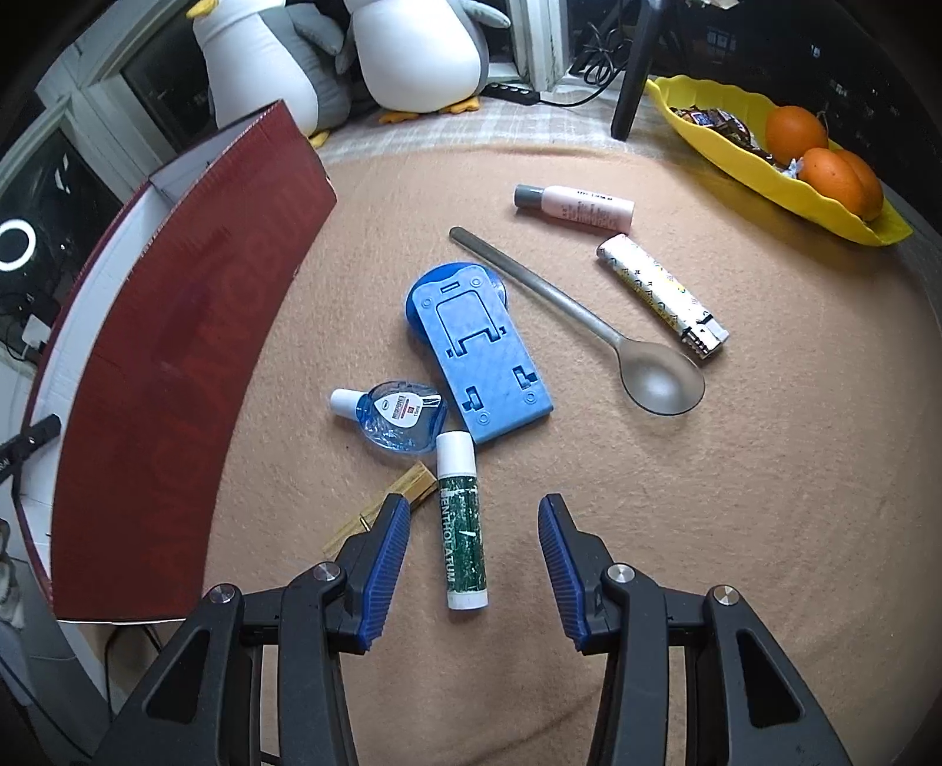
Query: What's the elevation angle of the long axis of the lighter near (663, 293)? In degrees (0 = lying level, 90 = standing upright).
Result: 0°
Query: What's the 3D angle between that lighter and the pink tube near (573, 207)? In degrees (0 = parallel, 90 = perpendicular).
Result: 33°
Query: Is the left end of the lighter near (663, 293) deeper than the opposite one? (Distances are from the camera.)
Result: yes
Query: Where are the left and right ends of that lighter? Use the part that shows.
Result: (603, 239) and (717, 351)
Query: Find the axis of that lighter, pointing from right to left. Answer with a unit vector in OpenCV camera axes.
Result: x=-0.53, y=-0.74, z=0.42
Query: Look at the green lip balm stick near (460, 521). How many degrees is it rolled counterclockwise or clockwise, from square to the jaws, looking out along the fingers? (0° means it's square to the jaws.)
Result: CCW by 6°
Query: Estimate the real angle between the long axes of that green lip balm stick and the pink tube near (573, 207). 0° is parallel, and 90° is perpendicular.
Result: 60°
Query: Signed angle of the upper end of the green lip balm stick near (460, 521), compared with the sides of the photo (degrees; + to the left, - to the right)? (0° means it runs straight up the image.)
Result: 4
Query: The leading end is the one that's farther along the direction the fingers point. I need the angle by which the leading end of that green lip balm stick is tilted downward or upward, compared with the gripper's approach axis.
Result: up by 54°
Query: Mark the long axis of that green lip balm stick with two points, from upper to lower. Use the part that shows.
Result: (454, 430) and (468, 611)
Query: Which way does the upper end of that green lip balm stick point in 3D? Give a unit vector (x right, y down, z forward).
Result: x=-0.08, y=-0.90, z=0.43
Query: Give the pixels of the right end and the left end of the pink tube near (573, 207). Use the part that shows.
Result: (632, 220) and (513, 197)
